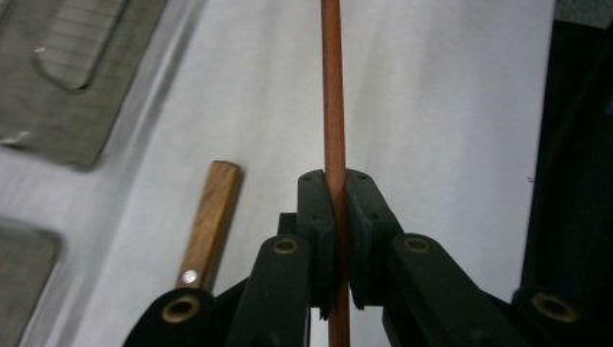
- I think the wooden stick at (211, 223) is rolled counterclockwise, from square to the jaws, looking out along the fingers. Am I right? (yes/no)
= No.
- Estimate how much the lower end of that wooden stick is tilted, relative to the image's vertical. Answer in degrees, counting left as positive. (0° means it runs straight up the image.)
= 17
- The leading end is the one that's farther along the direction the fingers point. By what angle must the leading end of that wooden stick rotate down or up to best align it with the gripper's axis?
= Turn it 59 deg down.
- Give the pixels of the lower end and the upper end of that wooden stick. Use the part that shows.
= (191, 289) and (229, 163)
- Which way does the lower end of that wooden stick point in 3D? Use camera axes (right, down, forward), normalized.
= x=-0.23, y=0.95, z=-0.23
